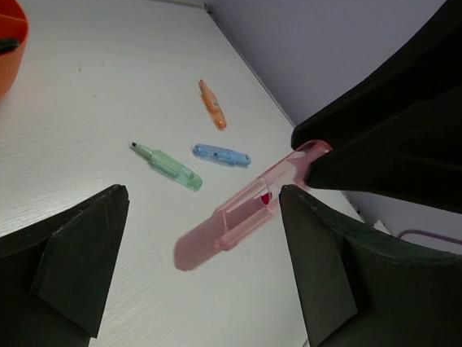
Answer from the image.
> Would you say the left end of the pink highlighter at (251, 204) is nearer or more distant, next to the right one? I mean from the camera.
more distant
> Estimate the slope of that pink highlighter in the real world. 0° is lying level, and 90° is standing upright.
81 degrees
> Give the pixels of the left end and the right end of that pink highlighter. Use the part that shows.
(177, 269) and (323, 139)
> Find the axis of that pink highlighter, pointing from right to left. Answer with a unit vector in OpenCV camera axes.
[-0.59, 0.61, 0.52]
